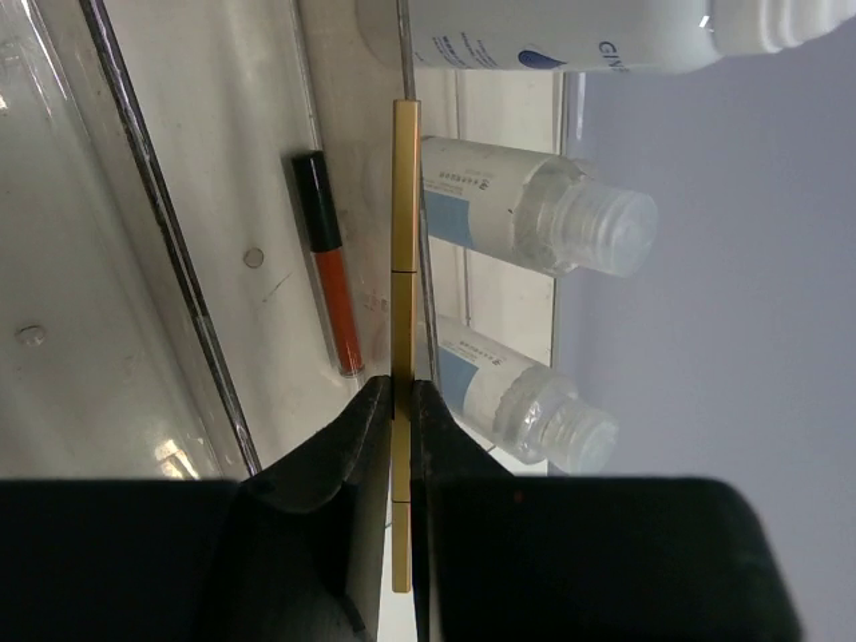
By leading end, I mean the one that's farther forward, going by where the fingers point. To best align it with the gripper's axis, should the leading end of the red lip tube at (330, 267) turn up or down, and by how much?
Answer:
turn it 74 degrees down
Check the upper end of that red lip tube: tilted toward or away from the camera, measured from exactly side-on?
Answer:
toward the camera
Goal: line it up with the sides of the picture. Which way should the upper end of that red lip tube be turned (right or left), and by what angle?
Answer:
turn it 12 degrees right
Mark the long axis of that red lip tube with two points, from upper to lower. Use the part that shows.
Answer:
(306, 152) and (354, 376)
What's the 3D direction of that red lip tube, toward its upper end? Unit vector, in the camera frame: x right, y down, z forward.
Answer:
(-0.09, -0.83, -0.55)
